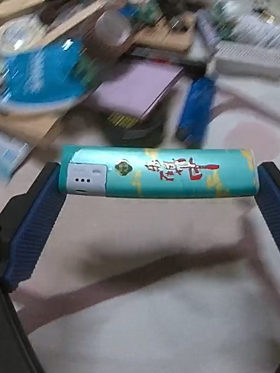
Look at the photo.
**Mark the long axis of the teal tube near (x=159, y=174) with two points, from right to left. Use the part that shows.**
(x=259, y=175) and (x=59, y=166)

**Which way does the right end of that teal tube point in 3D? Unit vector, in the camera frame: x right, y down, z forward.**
x=1.00, y=0.05, z=-0.03

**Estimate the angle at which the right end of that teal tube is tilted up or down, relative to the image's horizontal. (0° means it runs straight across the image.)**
3 degrees down

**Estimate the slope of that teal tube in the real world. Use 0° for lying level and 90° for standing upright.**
0 degrees

